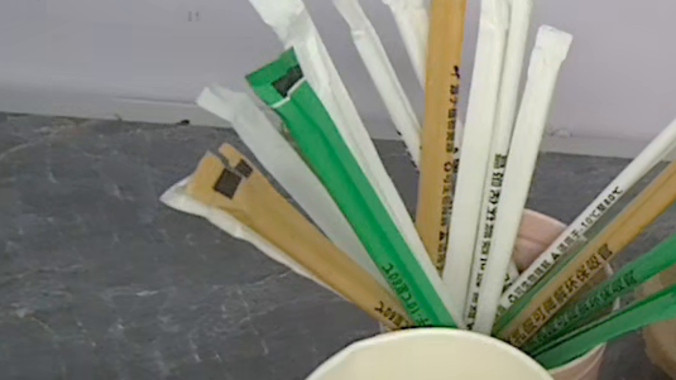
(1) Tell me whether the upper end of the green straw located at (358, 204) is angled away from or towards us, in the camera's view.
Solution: Towards.
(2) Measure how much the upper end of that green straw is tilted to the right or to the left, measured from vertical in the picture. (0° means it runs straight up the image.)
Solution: Left by 32°.
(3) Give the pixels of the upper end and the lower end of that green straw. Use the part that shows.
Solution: (268, 59) and (439, 332)
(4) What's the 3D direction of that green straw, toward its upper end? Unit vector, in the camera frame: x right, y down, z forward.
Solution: [-0.40, -0.72, -0.57]
